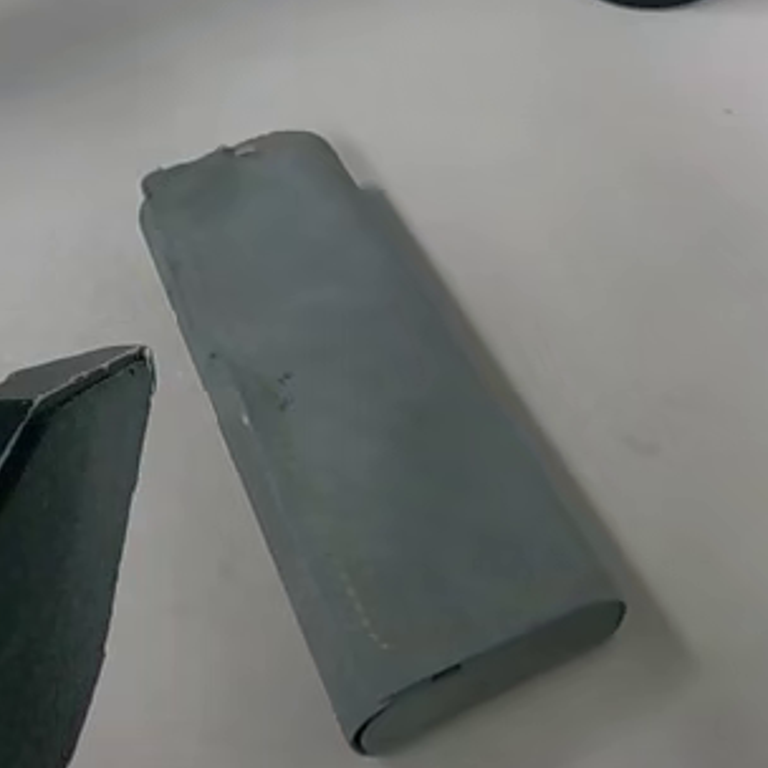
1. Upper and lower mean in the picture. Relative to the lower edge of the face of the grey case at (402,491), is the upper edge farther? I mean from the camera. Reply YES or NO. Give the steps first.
Normal (right, down, forward): (-0.08, -0.59, -0.80)
Result: YES
